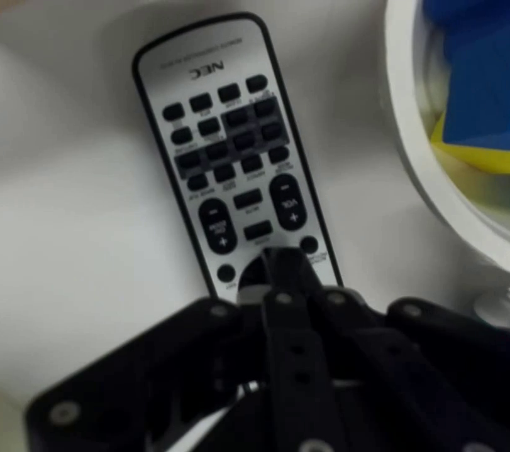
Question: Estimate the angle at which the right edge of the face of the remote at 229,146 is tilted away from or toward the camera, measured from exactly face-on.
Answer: 7° away from the camera

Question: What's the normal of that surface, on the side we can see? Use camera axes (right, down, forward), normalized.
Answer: [0.17, 0.20, -0.97]

